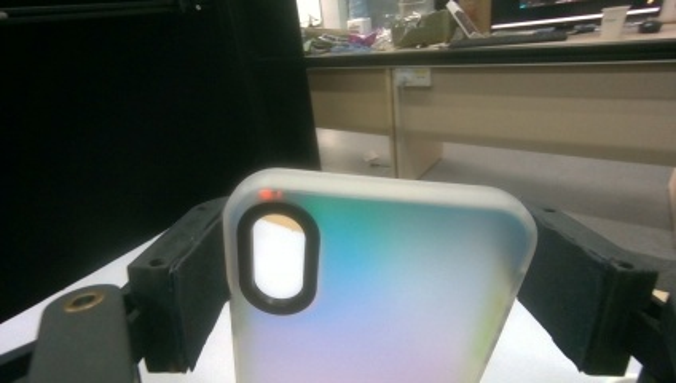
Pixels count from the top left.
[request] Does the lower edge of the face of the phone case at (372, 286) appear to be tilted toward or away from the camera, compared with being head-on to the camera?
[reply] away
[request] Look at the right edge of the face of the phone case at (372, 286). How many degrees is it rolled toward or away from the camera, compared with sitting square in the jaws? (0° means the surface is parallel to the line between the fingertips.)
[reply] 2° toward
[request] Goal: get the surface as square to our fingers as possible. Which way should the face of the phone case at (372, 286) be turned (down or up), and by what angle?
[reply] turn it 4° up
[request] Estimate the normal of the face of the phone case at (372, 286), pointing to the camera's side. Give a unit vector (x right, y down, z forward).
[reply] (-0.02, 0.38, -0.93)
